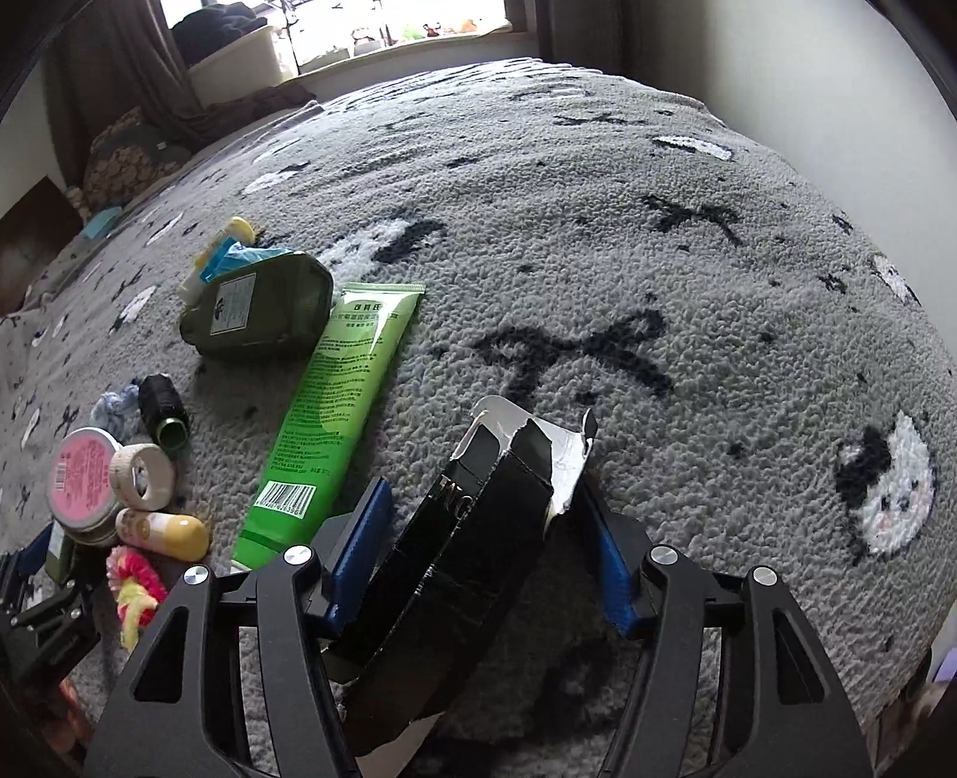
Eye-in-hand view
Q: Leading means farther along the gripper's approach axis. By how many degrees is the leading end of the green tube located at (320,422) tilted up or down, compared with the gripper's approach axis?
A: up by 39°
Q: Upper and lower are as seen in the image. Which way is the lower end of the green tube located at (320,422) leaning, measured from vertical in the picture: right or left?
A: left
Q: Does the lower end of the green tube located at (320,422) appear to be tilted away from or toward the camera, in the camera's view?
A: toward
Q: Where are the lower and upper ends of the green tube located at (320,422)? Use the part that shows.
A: (259,578) and (400,272)
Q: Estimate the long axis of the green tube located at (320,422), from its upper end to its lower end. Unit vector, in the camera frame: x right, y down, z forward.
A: (-0.19, 0.79, -0.59)
